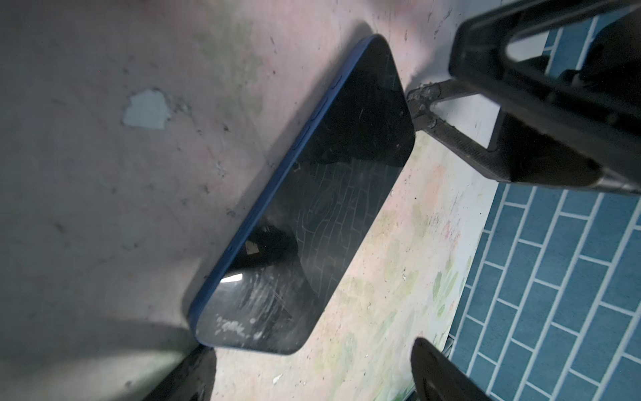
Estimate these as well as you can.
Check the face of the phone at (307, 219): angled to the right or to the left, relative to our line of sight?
Right

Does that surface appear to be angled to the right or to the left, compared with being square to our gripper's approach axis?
Right

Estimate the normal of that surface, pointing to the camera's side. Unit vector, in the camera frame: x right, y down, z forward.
(0.68, 0.24, -0.70)

